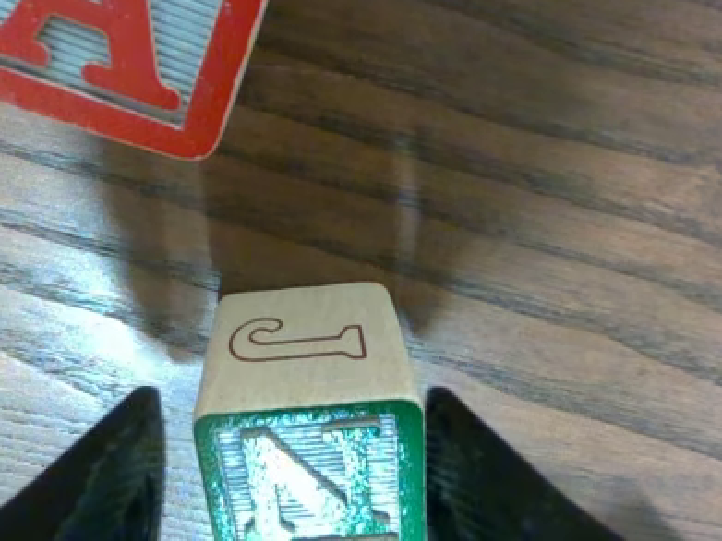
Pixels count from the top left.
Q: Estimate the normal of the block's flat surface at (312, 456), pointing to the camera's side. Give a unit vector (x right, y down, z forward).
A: x=0.13, y=0.41, z=-0.90
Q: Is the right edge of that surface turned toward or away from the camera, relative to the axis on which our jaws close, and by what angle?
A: away by 1°
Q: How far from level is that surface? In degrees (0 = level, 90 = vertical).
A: 4°
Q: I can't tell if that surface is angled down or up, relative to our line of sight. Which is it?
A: down
